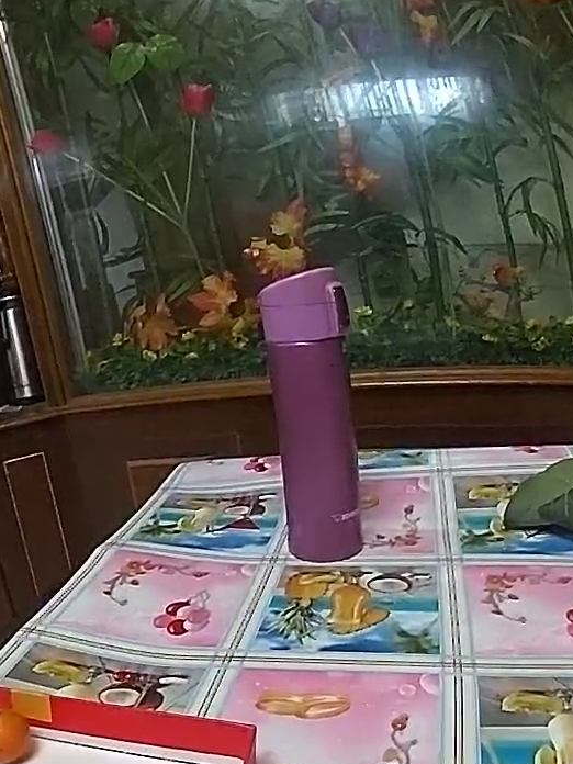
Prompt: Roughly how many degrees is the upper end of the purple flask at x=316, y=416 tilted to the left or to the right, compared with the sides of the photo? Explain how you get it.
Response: Ends: upper x=294, y=270; lower x=328, y=563
Result: Left by 7°.

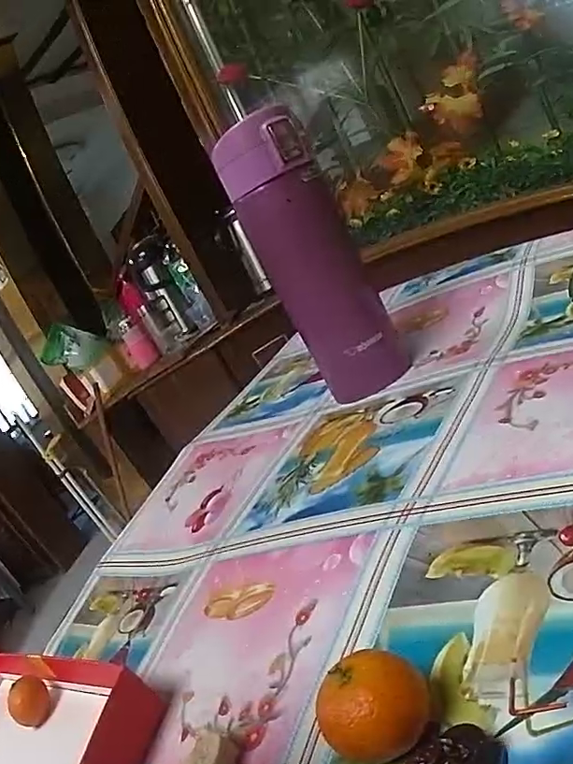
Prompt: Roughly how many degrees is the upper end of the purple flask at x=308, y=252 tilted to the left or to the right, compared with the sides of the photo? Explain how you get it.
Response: Ends: upper x=245, y=116; lower x=376, y=392
Result: Left by 25°.

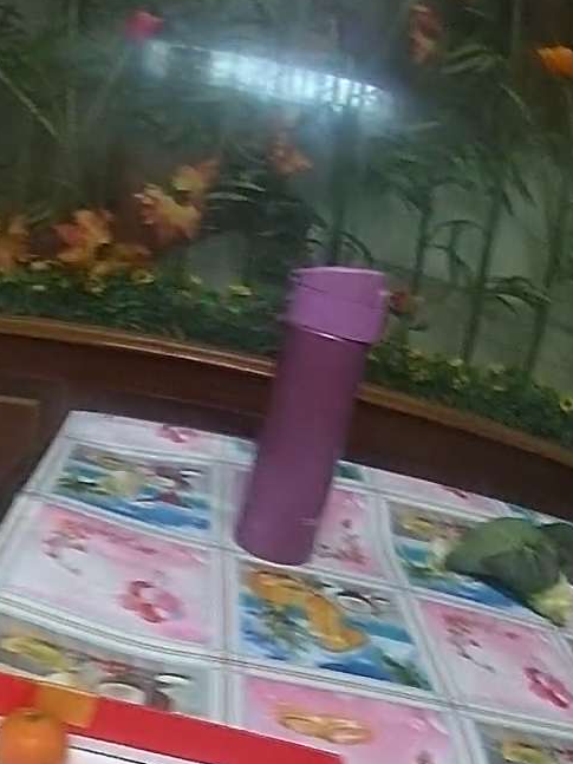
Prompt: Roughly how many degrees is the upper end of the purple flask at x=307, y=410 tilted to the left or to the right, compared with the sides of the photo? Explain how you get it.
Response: Ends: upper x=344, y=262; lower x=264, y=559
Result: Right by 15°.

